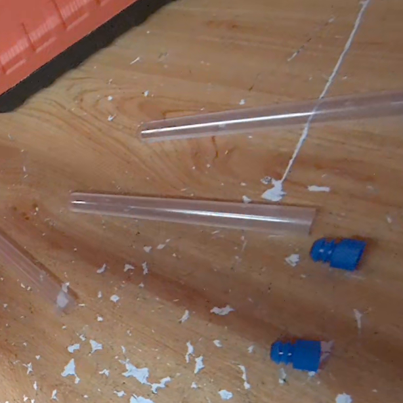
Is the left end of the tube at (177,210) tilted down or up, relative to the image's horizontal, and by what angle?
Up by 5°.
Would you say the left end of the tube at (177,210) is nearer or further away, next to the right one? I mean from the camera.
Further away.
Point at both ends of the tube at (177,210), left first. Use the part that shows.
(69,200) and (313,222)
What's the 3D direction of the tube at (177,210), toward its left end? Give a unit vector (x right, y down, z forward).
(-0.97, -0.15, 0.19)
